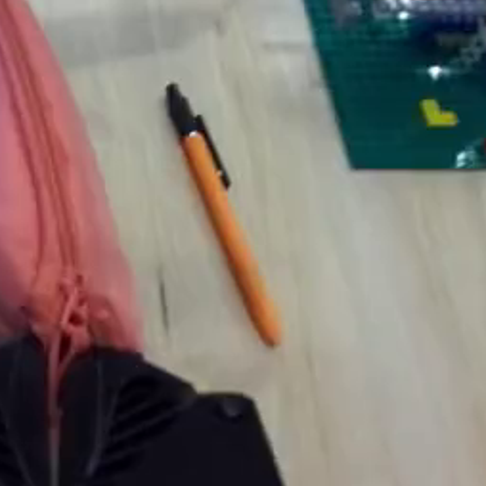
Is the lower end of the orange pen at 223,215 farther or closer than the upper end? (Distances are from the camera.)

Closer

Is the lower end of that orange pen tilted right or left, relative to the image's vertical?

Right

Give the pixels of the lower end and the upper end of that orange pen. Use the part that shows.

273,346 and 172,83

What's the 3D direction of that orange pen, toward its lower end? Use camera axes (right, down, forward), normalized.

[0.34, 0.88, -0.32]

